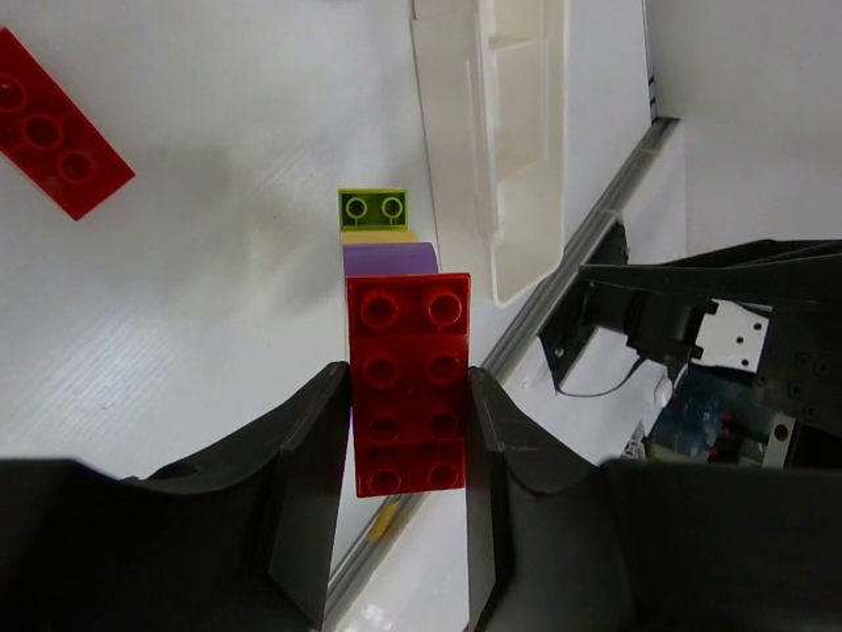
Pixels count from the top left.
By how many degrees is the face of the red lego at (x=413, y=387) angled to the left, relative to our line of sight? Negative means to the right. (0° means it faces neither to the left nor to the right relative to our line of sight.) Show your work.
Normal (right, down, forward): (0.12, 0.20, -0.97)
Result: -7
